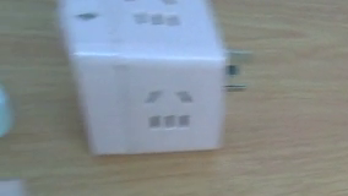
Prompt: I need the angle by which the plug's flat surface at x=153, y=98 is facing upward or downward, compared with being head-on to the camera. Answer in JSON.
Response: {"direction": "down", "degrees": 41}

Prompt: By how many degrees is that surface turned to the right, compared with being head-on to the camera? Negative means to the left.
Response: 9

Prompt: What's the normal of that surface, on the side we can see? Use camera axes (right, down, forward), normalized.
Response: (0.14, 0.65, -0.74)

